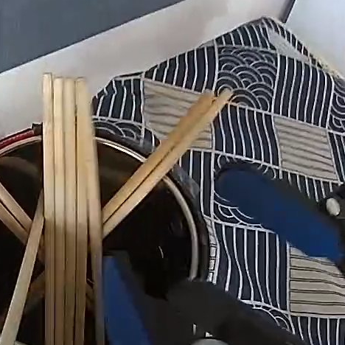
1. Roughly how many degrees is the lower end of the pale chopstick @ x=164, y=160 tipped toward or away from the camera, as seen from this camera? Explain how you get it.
Ends: lower x=100, y=231; upper x=225, y=86
Axis, upper to lower (right, down, forward): [-0.65, 0.71, 0.27]
Result: 16 deg away.
